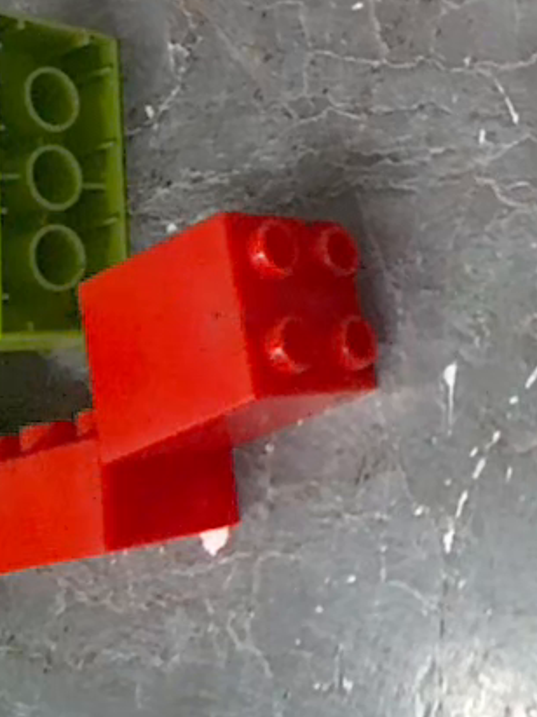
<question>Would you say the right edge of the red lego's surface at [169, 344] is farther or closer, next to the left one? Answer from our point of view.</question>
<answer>closer</answer>
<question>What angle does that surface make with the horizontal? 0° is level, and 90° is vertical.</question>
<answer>1°</answer>
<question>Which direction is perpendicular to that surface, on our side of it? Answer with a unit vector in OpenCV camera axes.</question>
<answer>[-0.70, 0.03, -0.71]</answer>
